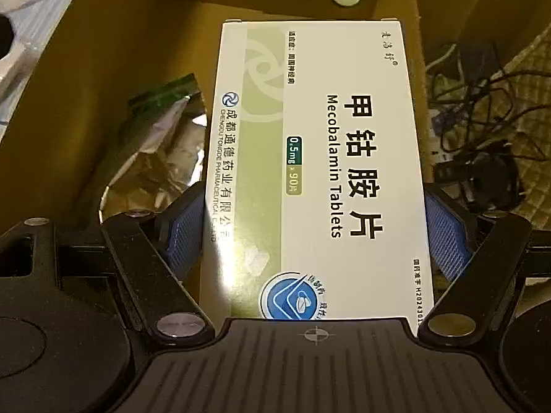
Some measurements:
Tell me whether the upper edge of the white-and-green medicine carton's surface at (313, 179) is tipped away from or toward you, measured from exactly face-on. Away from me
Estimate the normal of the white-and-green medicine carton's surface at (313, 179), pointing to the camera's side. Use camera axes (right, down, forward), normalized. (-0.06, -0.29, -0.95)
